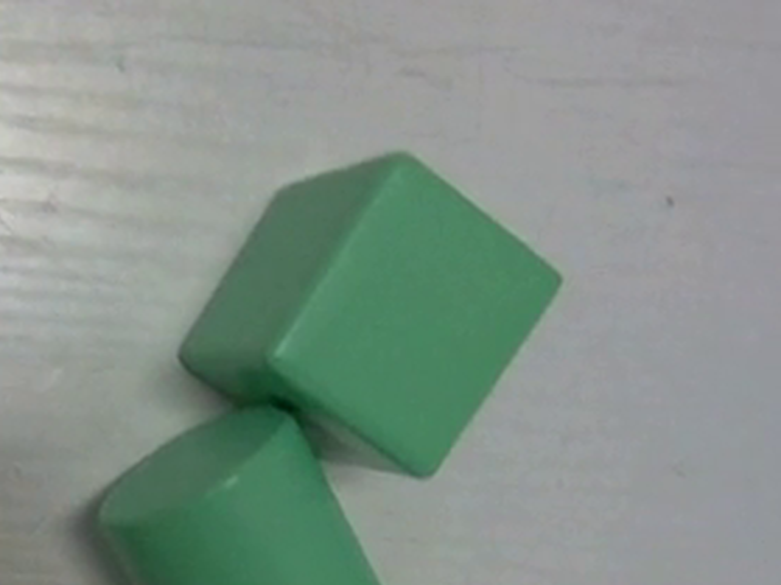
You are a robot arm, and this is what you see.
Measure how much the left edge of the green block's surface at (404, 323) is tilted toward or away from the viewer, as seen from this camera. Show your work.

Normal (right, down, forward): [0.48, -0.02, -0.88]
Result: 29° toward the viewer

